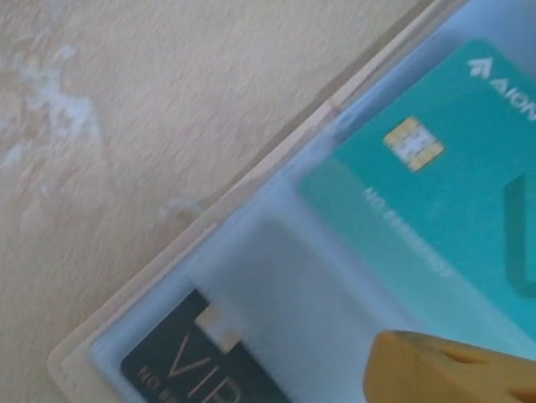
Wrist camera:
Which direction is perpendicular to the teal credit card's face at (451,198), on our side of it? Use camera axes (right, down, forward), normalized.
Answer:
(-0.05, 0.07, -1.00)
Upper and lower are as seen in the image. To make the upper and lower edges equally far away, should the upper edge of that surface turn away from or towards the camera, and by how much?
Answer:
turn it 4° away from the camera
